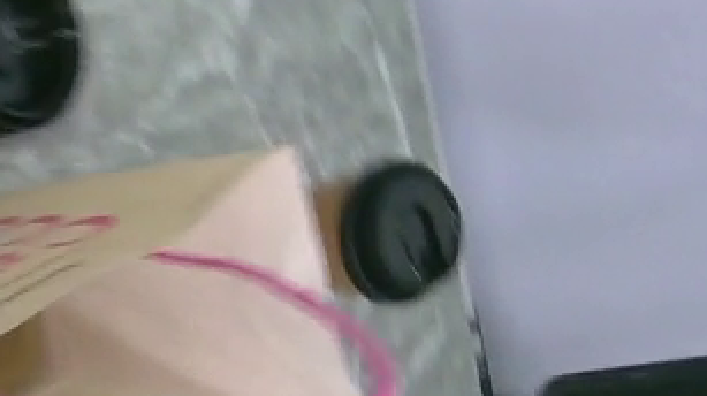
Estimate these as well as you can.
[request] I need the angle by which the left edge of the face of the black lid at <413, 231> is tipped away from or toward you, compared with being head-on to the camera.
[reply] toward me by 48°
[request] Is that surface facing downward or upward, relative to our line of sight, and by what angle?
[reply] upward by 6°
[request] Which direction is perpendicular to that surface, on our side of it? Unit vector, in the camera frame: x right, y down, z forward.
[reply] (0.70, -0.10, -0.71)
